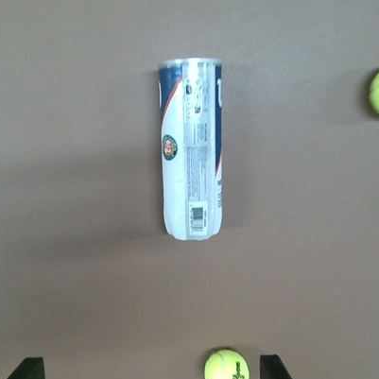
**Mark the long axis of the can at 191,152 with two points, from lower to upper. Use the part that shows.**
192,239 and 190,58

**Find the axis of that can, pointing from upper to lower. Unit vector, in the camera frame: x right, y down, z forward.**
(0.02, 0.97, 0.23)

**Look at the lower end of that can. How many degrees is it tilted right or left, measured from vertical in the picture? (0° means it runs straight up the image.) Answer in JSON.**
{"direction": "right", "degrees": 1}

